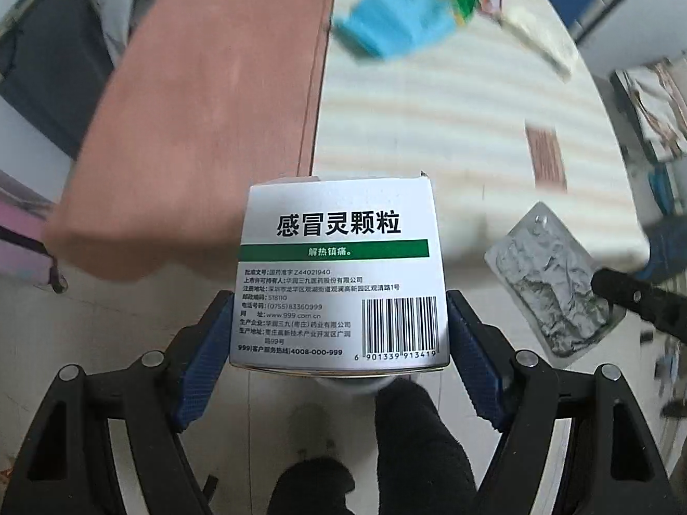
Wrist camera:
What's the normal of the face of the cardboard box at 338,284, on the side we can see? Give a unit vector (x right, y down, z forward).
[-0.09, -0.22, -0.97]
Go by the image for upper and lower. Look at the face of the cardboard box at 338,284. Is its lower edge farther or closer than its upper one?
closer
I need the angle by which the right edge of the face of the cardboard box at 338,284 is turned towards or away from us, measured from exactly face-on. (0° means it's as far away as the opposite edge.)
6° towards
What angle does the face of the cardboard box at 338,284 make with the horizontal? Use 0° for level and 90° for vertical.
11°
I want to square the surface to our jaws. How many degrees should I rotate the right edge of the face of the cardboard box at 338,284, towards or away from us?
turn it 7° away from us
